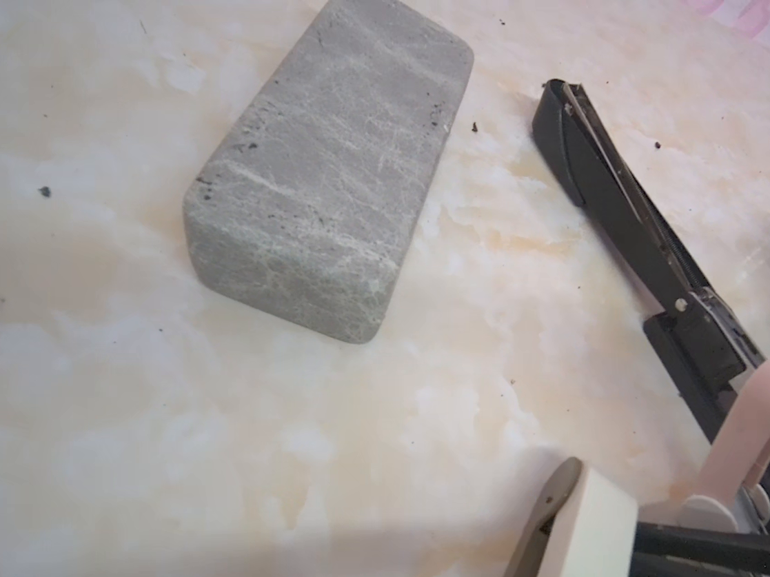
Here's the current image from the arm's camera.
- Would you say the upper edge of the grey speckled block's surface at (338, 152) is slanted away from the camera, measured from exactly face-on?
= Yep.
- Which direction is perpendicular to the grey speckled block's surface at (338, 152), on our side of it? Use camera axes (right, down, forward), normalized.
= [0.19, -0.60, -0.77]
